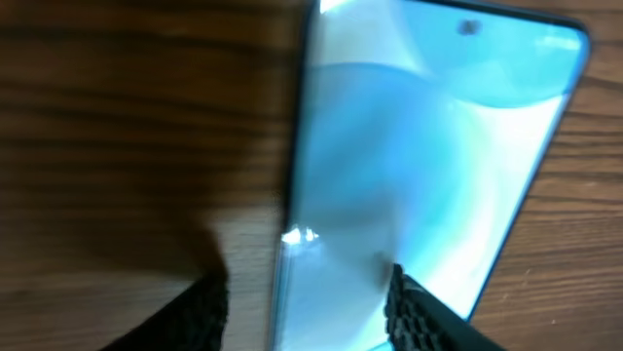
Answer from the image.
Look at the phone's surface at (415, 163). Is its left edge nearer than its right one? Yes
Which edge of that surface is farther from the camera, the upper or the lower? Lower
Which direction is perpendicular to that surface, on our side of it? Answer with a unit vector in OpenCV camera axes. [0.18, 0.43, -0.89]
